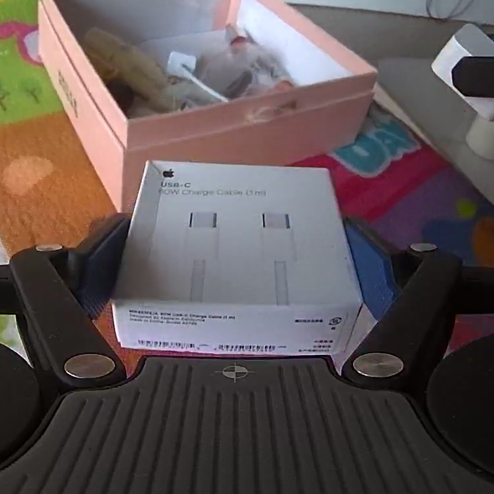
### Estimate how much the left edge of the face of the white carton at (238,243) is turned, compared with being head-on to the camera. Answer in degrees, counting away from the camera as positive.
-2

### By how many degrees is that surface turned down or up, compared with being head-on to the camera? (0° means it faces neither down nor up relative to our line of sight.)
up by 41 degrees

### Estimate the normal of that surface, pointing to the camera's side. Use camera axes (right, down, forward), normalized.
x=0.04, y=-0.65, z=-0.76

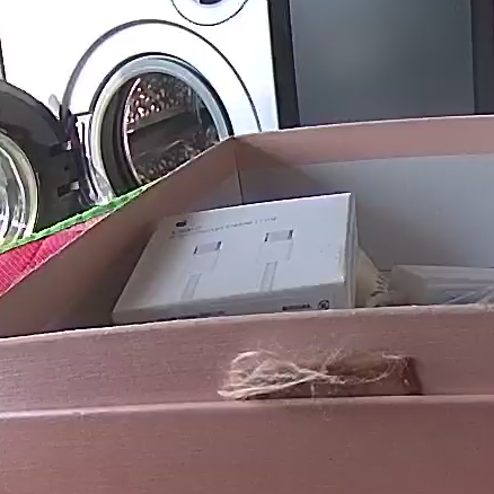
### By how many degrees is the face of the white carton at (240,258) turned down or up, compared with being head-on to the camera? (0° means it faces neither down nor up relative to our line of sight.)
up by 64 degrees

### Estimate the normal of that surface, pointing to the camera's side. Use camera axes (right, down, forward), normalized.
x=-0.20, y=-0.89, z=-0.41

